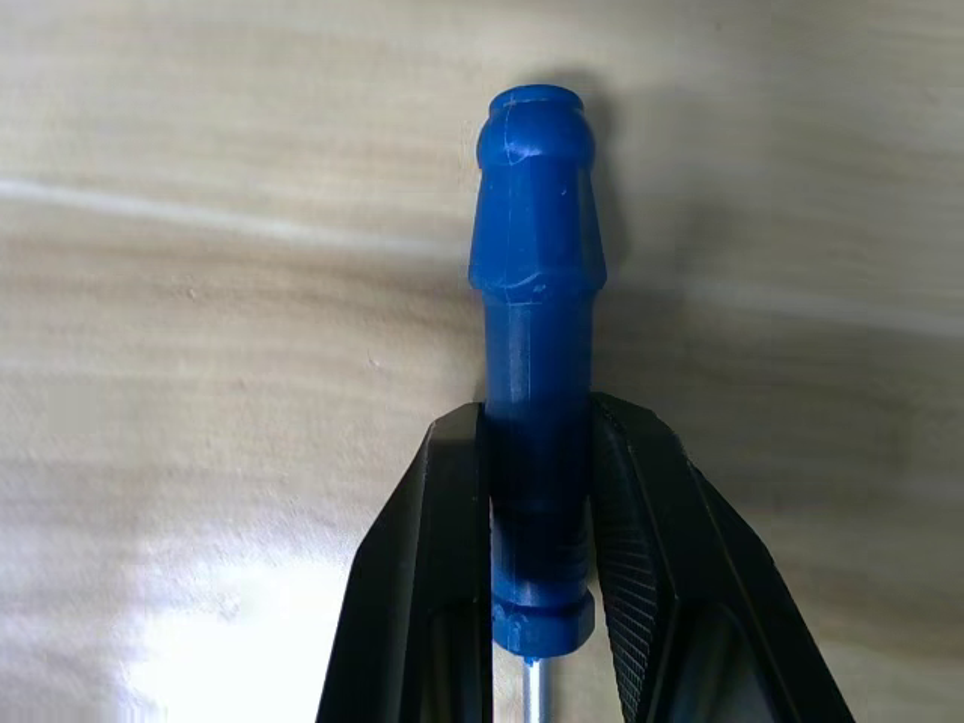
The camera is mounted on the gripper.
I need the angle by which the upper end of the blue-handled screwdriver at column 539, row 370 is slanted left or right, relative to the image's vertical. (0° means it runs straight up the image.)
left by 1 degree

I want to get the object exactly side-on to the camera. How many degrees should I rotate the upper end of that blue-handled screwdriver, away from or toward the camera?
turn it away from the camera by 6 degrees

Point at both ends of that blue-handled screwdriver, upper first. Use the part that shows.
column 536, row 86 and column 541, row 657

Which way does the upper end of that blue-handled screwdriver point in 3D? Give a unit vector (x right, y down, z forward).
[-0.02, -1.00, -0.07]

